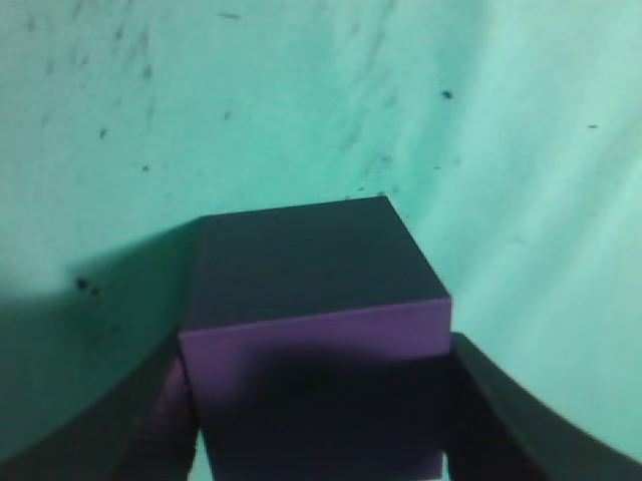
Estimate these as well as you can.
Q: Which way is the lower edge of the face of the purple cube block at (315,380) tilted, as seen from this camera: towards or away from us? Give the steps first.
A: Normal (right, down, forward): [0.08, 0.42, -0.90]
Result: Away.
